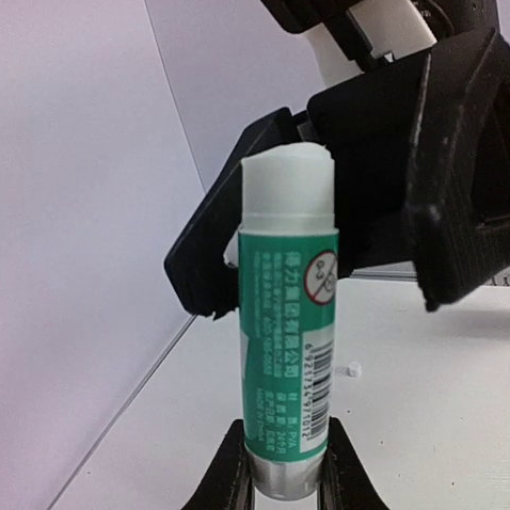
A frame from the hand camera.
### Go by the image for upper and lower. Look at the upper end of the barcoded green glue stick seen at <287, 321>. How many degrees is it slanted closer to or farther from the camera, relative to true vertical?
17 degrees farther.

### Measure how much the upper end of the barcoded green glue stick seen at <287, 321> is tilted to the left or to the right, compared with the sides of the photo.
1 degree right.

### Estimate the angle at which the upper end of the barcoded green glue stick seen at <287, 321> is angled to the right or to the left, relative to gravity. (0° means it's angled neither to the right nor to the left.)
18 degrees right.

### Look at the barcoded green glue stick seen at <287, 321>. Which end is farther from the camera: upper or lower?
Lower.

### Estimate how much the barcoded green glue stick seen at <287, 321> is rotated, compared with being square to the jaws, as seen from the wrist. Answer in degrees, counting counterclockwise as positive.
-1

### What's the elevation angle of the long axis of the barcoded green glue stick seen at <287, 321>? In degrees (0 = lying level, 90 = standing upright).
66 degrees.

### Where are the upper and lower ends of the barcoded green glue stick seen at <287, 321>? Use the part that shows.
<290, 143> and <284, 499>

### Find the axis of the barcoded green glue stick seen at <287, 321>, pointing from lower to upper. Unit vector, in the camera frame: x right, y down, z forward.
(0.00, -0.98, -0.21)

